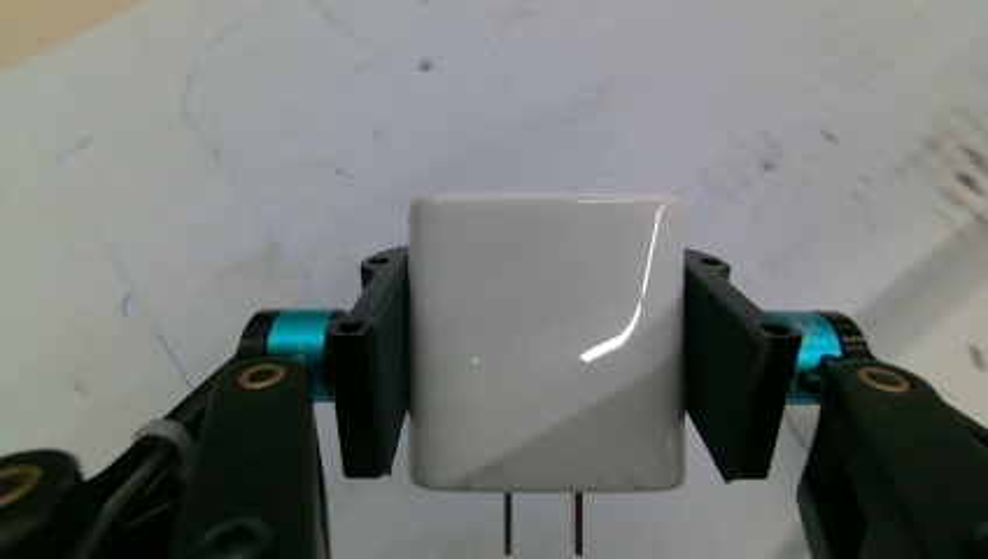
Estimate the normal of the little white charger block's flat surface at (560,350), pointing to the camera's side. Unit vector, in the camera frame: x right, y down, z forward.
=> (-0.03, -0.02, -1.00)
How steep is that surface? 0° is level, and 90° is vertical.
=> 13 degrees
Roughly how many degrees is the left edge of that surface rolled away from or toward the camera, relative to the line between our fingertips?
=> away from the camera by 2 degrees
